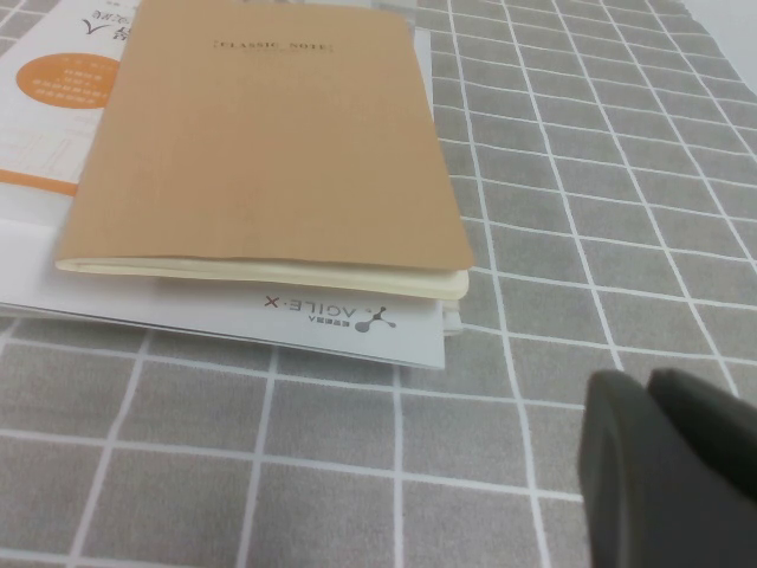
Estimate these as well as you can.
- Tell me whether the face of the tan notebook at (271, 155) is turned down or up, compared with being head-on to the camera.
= Up.
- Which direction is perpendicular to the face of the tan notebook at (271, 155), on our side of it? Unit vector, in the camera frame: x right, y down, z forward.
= x=0.13, y=-0.72, z=-0.69
